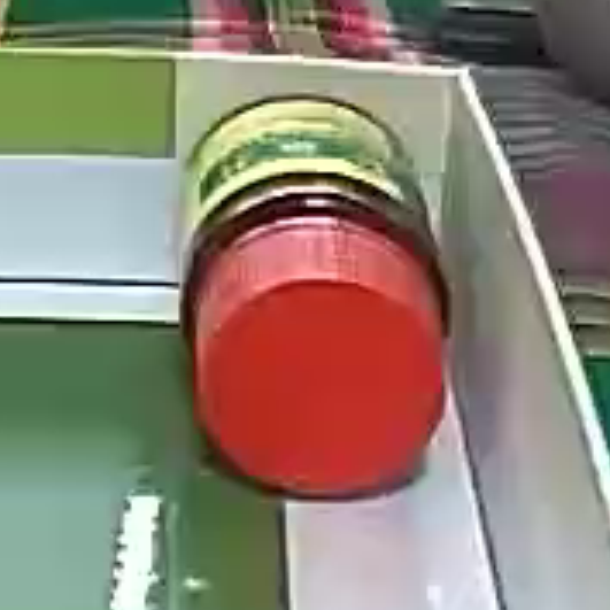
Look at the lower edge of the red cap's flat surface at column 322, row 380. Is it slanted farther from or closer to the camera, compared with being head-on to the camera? farther
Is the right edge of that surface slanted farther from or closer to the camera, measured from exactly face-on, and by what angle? 1° closer
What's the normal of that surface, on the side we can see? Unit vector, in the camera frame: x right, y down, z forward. [-0.02, 0.41, -0.91]
